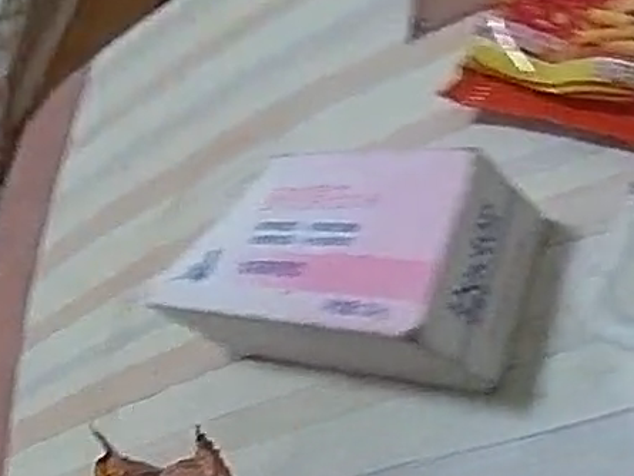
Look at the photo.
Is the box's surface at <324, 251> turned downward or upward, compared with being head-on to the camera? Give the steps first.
Normal (right, down, forward): x=-0.65, y=-0.43, z=-0.62
Result: upward
